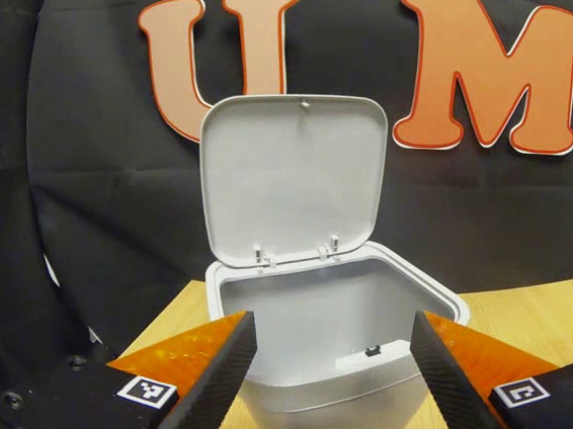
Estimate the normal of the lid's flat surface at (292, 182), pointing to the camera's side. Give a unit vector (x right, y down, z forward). x=0.28, y=0.47, z=-0.84
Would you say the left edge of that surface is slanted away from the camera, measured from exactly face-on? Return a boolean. false
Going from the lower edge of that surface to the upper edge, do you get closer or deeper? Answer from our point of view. closer
